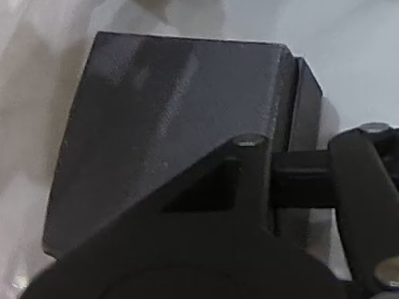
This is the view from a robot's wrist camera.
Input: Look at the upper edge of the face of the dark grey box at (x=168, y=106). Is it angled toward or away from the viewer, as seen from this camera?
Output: away
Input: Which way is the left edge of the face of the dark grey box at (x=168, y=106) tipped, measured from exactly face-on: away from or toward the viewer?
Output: away
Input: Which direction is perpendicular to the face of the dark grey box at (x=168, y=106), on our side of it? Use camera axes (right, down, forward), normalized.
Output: [-0.42, -0.34, -0.84]
